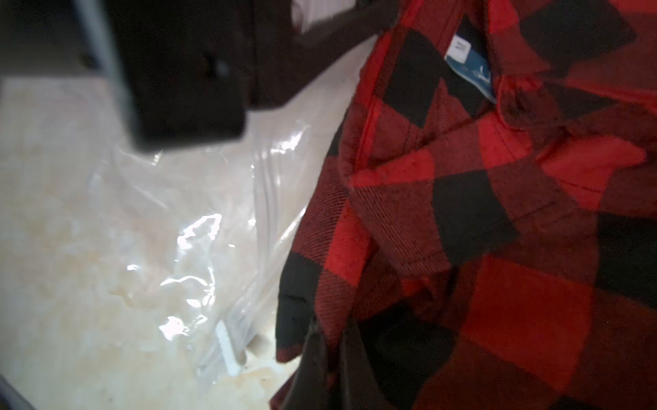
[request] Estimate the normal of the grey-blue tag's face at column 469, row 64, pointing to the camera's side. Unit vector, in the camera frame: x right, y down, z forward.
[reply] (0.07, -0.01, -1.00)
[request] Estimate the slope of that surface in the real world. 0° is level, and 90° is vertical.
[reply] 21°
